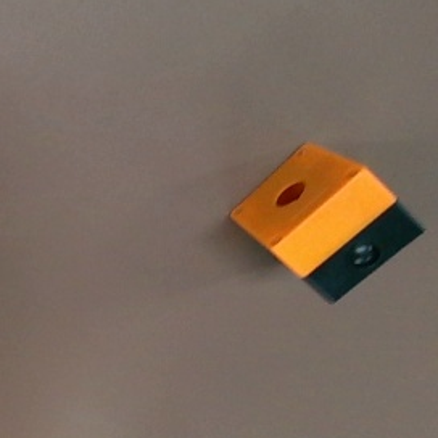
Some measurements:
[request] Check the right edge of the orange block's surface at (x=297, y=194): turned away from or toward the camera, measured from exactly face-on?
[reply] Toward
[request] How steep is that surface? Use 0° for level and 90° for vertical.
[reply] 90 degrees
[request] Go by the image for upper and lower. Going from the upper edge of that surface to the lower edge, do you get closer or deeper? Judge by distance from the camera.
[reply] Closer
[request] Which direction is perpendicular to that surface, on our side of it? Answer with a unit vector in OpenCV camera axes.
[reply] x=-0.63, y=-0.61, z=-0.48
